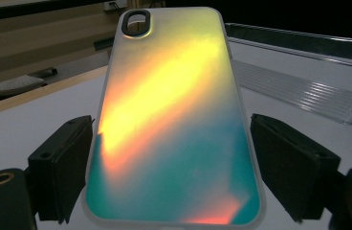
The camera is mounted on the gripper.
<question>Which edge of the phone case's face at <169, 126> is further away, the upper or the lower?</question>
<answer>The upper edge.</answer>
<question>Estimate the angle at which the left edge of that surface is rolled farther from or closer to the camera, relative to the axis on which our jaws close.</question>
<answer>Farther from the camera by 3 degrees.</answer>
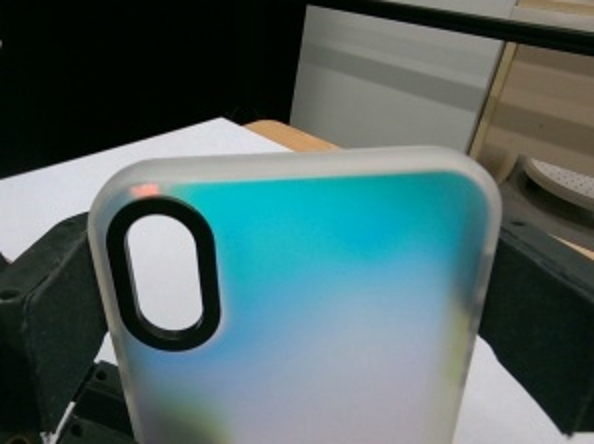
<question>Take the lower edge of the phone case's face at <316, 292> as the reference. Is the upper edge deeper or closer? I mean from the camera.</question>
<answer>Closer.</answer>
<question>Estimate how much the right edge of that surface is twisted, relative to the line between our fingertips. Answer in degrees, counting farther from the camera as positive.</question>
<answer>1</answer>
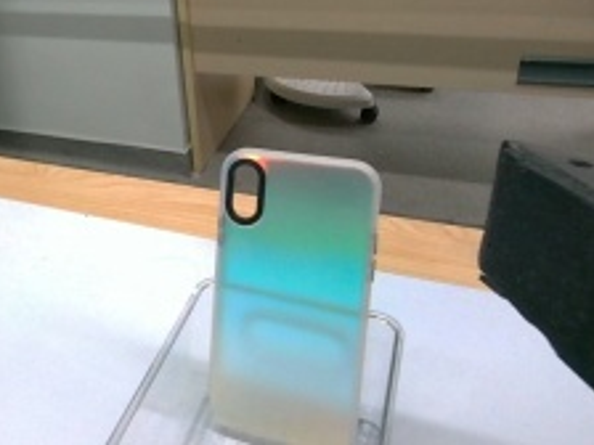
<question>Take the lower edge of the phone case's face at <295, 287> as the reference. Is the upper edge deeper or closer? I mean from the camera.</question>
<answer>Closer.</answer>
